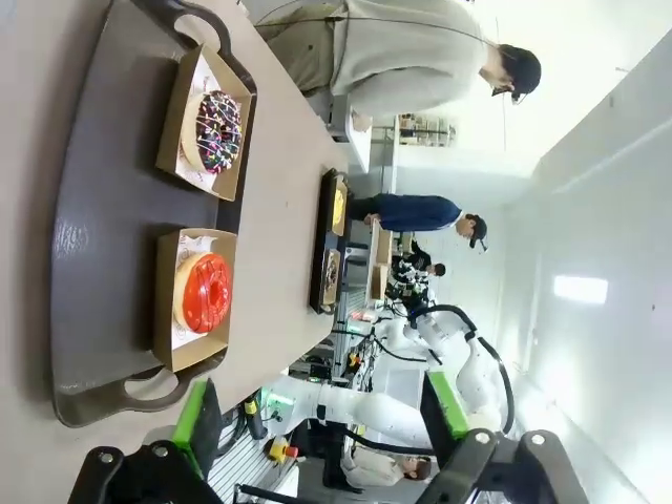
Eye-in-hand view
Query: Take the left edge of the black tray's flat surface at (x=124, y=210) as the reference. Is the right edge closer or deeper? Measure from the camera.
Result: deeper
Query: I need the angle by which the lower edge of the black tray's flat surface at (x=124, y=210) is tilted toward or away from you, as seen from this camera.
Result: away from me by 3 degrees
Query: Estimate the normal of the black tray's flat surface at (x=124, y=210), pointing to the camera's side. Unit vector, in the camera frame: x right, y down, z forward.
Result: (0.97, 0.09, -0.22)
